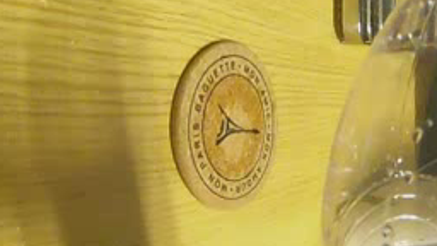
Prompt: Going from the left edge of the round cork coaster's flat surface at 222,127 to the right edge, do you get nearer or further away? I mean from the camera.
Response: further away

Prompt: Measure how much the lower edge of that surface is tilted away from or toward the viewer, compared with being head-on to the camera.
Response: 3° toward

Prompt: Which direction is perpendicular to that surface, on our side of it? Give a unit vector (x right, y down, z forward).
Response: x=0.80, y=-0.03, z=-0.60

